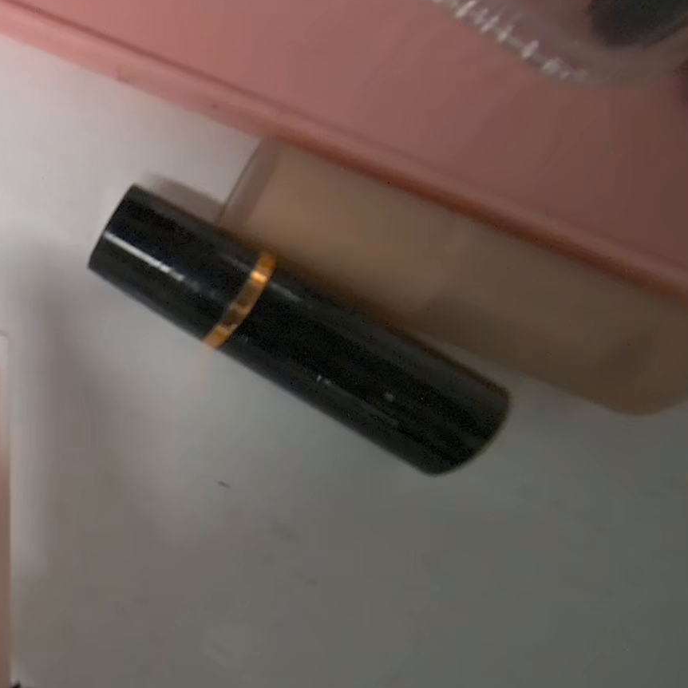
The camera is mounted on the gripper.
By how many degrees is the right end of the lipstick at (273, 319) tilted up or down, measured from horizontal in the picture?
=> Down by 31°
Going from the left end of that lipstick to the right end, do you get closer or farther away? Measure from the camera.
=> Farther away
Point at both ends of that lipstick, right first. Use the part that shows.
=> (482, 447) and (110, 219)
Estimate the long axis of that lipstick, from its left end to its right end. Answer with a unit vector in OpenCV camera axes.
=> [0.76, 0.55, 0.35]
